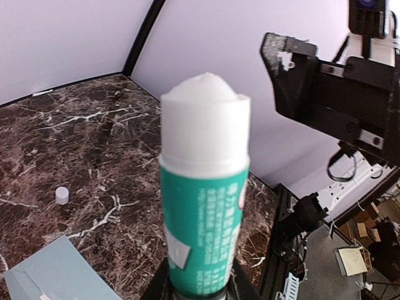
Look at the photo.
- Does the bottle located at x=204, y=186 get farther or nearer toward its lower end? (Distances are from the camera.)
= farther
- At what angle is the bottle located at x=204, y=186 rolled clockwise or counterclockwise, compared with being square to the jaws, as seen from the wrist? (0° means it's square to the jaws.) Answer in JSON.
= {"direction": "CW", "degrees": 4}
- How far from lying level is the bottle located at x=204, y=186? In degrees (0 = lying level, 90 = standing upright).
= 58 deg
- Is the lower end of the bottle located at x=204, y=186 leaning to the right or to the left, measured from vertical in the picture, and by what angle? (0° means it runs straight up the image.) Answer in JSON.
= {"direction": "left", "degrees": 4}
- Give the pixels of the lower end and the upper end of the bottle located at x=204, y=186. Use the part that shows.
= x=195, y=299 and x=210, y=72
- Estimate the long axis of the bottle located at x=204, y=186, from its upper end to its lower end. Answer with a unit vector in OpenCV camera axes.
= x=-0.05, y=0.94, z=0.33
